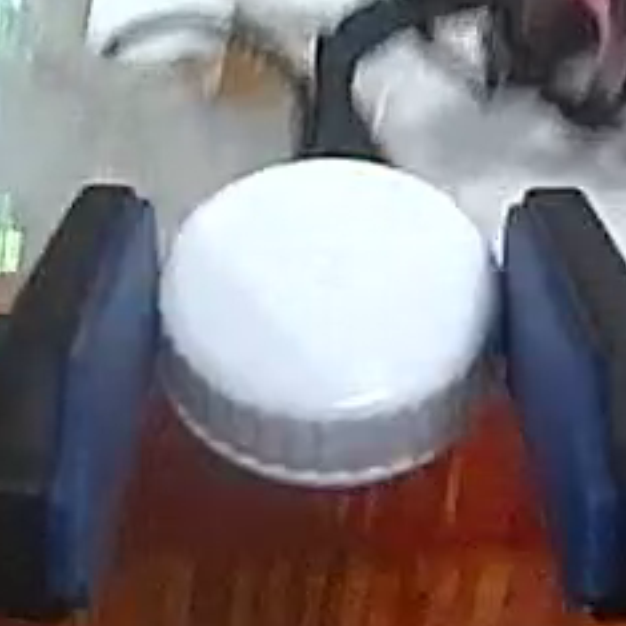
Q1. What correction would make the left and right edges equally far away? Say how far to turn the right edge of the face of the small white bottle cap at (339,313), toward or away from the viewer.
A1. 0 degrees

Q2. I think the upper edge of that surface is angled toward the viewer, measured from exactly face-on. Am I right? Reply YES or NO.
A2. NO

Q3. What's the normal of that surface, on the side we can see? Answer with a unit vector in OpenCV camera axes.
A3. (-0.01, -0.53, -0.85)

